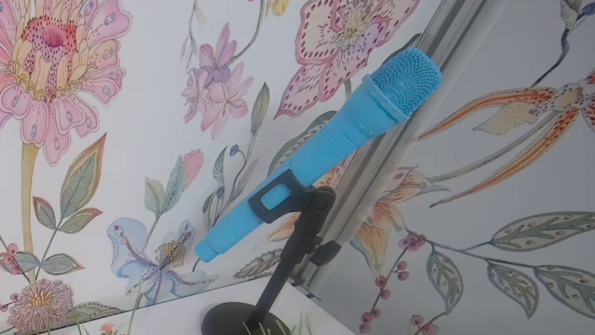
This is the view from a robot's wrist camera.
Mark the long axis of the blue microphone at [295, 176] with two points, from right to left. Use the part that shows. [430, 59] and [200, 258]
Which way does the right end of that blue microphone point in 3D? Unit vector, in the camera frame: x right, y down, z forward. [0.74, -0.65, -0.19]
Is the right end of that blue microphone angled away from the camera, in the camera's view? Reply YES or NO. NO
